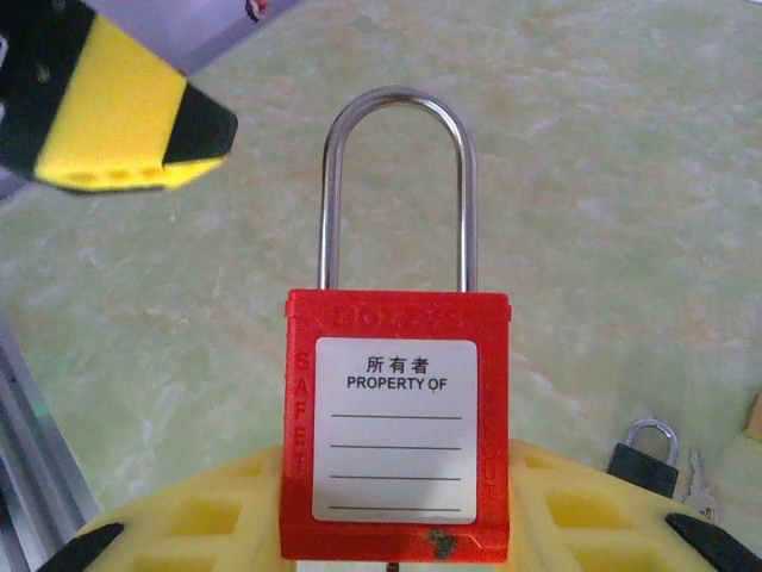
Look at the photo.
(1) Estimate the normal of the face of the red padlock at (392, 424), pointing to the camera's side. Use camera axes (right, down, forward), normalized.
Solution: x=0.00, y=-0.12, z=-0.99
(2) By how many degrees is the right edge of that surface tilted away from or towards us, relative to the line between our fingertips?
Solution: 1° away from us
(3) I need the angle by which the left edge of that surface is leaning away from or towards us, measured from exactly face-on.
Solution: 1° towards us
